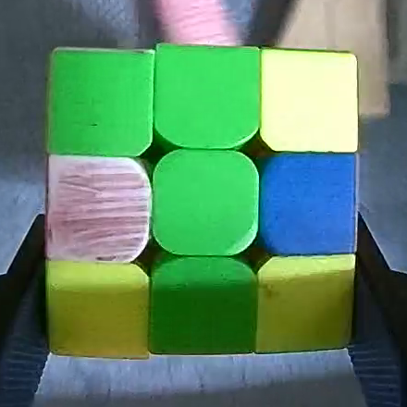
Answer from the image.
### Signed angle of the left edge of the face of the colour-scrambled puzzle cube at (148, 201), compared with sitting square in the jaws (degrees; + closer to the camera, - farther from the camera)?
5

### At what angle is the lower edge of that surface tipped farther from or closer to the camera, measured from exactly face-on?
Farther by 6 deg

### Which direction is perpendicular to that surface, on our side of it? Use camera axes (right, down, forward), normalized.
(0.12, 0.11, -0.99)

